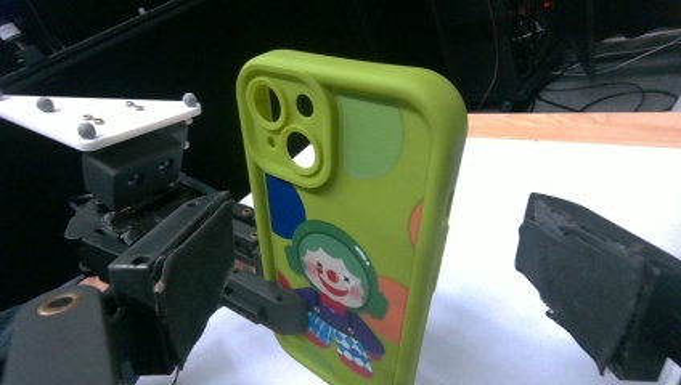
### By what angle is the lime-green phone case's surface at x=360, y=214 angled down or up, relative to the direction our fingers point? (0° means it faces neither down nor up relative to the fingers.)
13° down

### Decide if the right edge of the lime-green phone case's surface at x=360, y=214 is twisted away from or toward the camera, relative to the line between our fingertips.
toward

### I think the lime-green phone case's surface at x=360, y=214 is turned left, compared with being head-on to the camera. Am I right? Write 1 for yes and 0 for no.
1

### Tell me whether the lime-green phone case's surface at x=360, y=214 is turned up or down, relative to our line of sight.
down

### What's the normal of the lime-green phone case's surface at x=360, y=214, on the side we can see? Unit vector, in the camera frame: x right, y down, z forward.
(-0.58, 0.41, -0.70)

